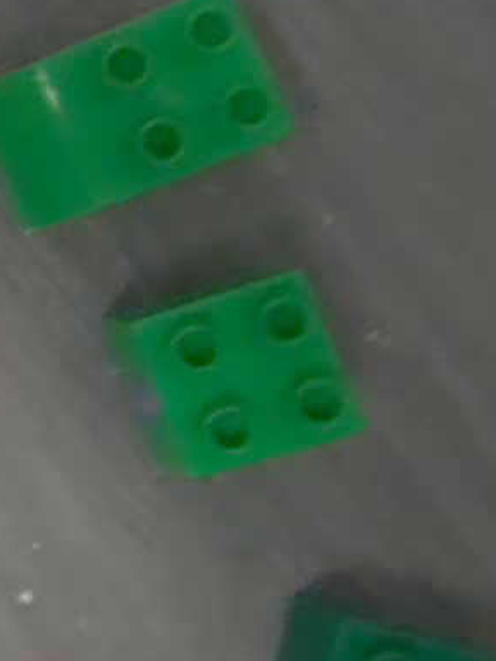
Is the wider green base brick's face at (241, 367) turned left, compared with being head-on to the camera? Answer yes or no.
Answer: no
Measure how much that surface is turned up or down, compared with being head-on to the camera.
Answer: down by 2 deg
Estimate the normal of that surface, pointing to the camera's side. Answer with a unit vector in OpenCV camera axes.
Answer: [0.34, 0.01, -0.94]
